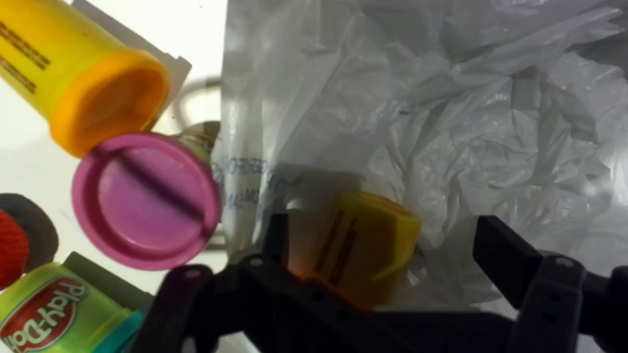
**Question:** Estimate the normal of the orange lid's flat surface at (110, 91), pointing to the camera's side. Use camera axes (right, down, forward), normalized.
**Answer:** (0.73, 0.69, -0.03)

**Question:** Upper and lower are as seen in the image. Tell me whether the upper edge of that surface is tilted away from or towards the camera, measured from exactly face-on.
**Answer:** towards

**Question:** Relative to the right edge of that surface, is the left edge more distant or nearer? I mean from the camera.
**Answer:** nearer

